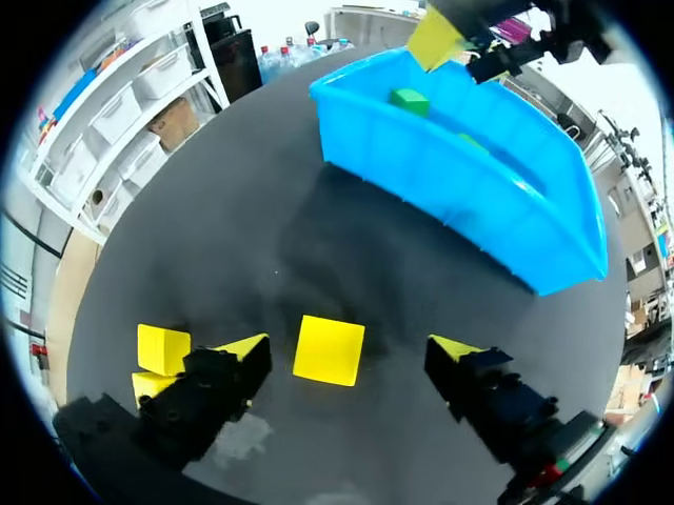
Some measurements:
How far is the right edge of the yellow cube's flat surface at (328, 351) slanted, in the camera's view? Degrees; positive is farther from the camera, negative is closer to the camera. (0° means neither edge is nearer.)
-3
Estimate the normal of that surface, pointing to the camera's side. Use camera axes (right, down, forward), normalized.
x=-0.02, y=-0.35, z=-0.94
